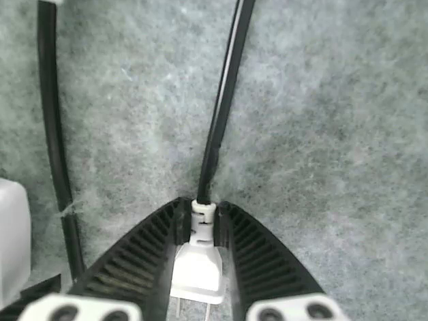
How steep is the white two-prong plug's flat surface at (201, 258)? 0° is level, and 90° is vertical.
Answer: 5 deg
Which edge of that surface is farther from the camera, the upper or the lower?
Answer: The lower edge
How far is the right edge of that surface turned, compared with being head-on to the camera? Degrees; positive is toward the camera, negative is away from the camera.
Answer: 4
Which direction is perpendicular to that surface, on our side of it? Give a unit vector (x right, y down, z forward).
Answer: (-0.02, 0.26, -0.97)
